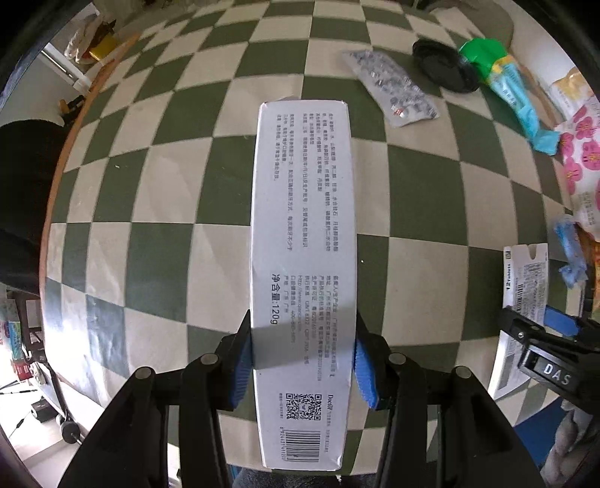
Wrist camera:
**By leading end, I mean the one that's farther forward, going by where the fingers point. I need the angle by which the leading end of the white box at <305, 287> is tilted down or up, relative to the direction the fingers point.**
Up by 70 degrees

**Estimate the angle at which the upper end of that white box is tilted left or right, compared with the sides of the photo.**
0 degrees

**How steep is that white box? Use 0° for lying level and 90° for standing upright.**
0 degrees

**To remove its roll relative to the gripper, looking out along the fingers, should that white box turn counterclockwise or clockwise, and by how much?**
Turn it clockwise by 1 degree

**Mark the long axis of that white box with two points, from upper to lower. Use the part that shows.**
<302, 99> and <305, 471>

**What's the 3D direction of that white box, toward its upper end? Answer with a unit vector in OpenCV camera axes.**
x=-0.01, y=-0.99, z=0.13

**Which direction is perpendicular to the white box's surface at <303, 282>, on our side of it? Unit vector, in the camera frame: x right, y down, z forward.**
x=-0.09, y=-0.13, z=-0.99

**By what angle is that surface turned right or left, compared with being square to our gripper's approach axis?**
Left by 6 degrees

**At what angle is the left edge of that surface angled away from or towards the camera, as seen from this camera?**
Away by 4 degrees

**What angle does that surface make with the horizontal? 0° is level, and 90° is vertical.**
3 degrees

